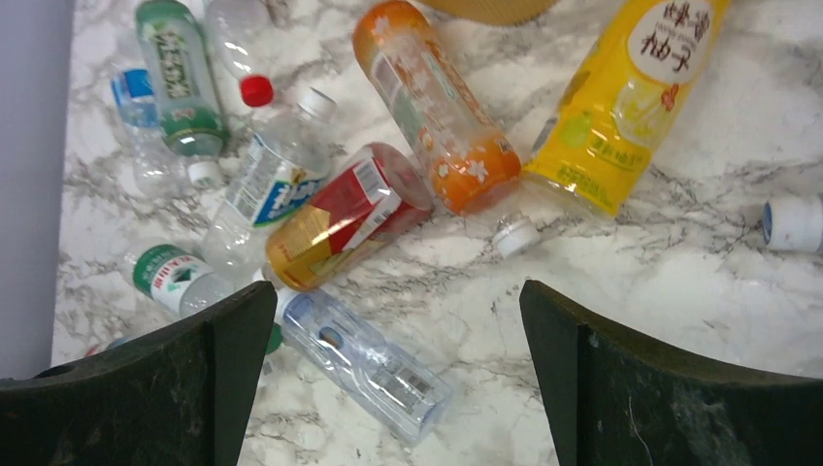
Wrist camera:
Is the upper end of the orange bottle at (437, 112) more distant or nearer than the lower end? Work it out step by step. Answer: Ends: upper (373, 7); lower (494, 206)
Axis, lower to upper (right, down, forward): x=-0.45, y=-0.85, z=0.28
Result: More distant
